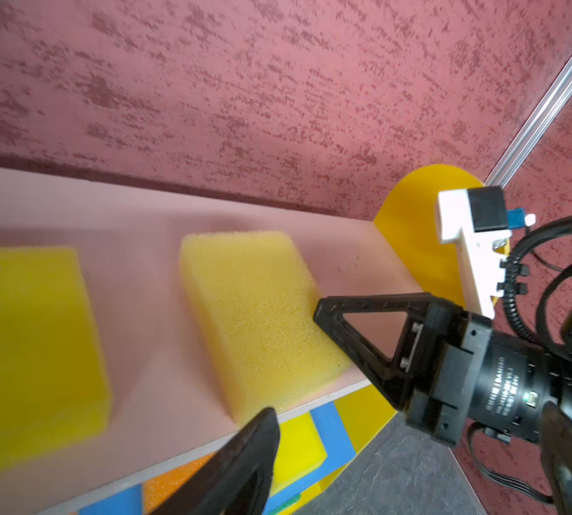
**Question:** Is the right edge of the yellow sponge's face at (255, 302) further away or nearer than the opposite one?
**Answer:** further away

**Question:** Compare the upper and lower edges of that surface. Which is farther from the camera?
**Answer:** upper

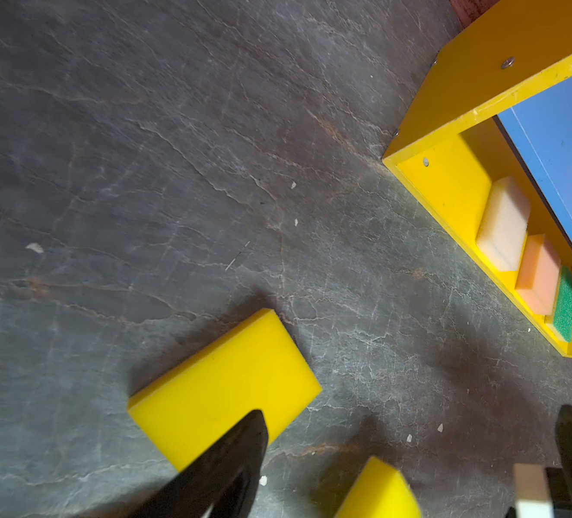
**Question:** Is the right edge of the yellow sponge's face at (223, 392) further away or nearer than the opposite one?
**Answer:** further away

